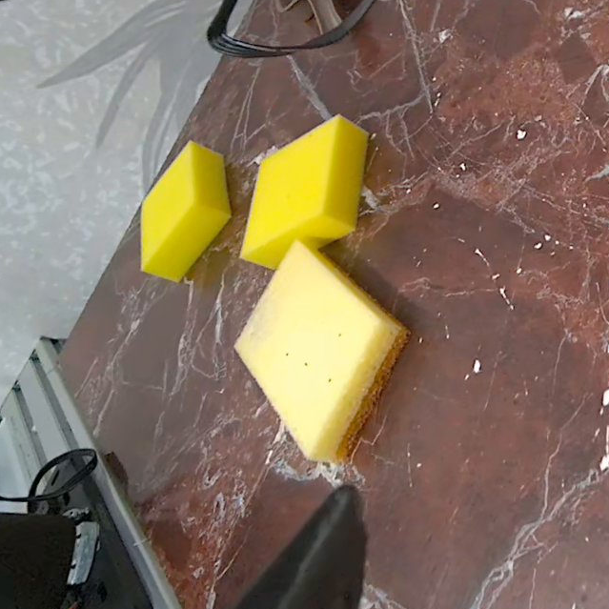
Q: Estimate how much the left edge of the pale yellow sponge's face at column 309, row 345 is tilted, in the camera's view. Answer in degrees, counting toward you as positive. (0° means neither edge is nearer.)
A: -56
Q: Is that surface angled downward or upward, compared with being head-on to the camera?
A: up
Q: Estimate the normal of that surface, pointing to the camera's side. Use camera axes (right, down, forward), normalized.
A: [-0.80, -0.30, -0.52]
